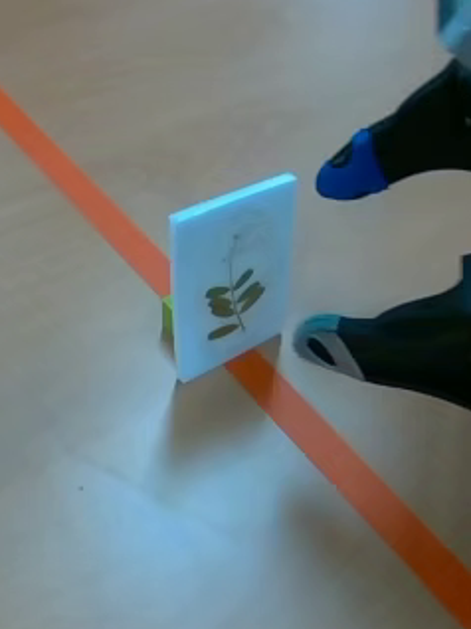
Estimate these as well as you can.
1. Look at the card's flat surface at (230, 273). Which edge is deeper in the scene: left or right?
right
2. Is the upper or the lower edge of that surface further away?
lower
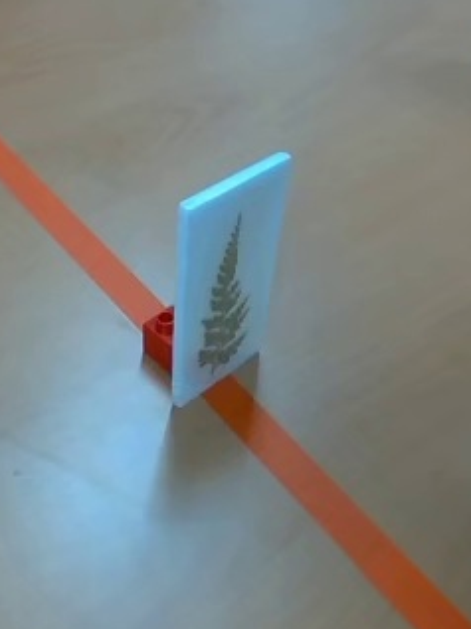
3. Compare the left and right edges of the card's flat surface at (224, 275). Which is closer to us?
left
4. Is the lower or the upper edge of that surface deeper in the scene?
lower
